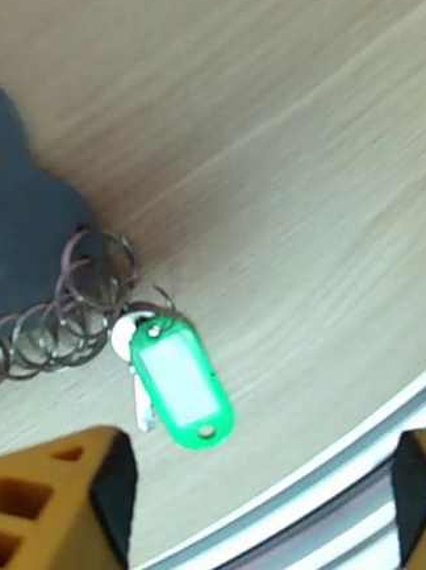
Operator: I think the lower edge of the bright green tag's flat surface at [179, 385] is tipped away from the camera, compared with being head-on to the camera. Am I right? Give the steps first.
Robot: Normal (right, down, forward): x=0.16, y=0.28, z=-0.95
Result: Yes.
